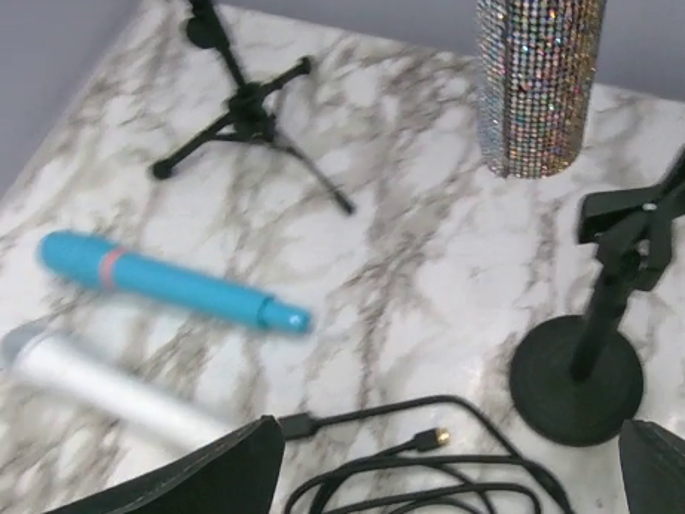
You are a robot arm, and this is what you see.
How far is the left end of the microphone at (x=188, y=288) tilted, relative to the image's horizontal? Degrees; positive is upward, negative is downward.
17
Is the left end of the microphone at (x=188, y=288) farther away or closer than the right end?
Farther away
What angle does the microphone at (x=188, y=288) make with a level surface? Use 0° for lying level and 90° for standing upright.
4 degrees
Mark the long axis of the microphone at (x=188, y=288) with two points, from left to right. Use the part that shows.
(x=40, y=244) and (x=310, y=324)
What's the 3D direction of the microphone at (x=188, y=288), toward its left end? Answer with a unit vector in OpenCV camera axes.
[-0.92, -0.25, 0.30]
